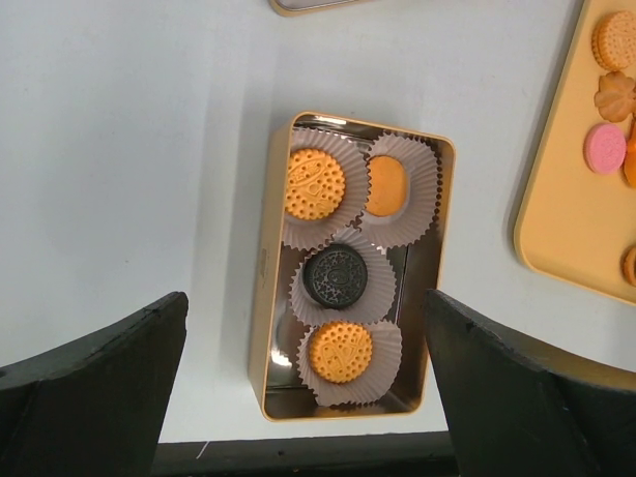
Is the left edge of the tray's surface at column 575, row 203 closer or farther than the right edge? Closer
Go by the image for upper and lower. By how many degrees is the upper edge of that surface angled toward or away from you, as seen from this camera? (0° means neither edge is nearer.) Toward by 2 deg
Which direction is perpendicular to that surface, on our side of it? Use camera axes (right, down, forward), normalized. (0.32, 0.08, -0.94)
